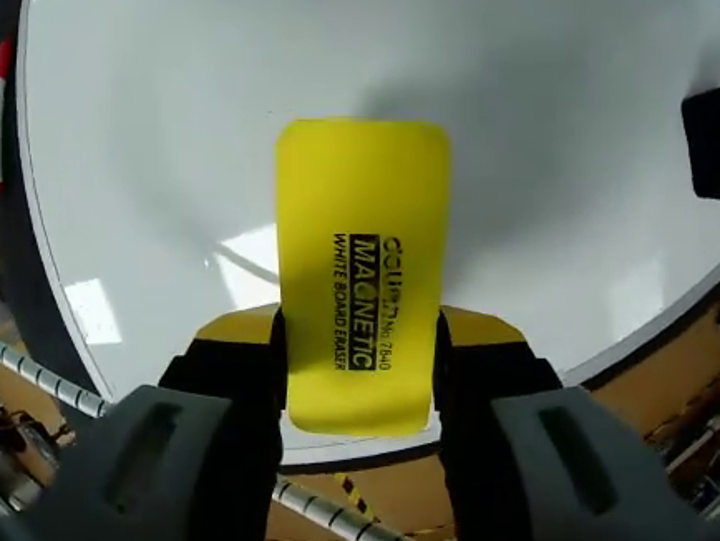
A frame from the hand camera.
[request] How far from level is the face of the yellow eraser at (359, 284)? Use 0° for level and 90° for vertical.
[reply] 2°
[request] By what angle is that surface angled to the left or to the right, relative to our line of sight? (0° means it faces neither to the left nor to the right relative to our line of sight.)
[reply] 2° left
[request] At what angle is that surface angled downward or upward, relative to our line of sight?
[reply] 21° down
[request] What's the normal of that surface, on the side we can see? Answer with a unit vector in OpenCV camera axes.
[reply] [-0.02, 0.31, -0.95]
